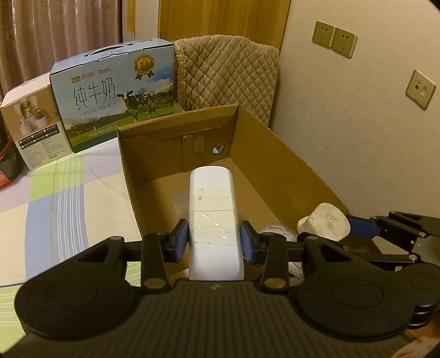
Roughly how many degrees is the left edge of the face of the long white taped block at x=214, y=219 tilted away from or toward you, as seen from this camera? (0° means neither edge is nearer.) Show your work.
Normal (right, down, forward): [0.03, -0.65, -0.76]
Result: 0°
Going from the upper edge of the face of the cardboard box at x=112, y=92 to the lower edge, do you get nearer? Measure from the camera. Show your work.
Normal (right, down, forward): [0.58, 0.65, -0.49]
Result: no
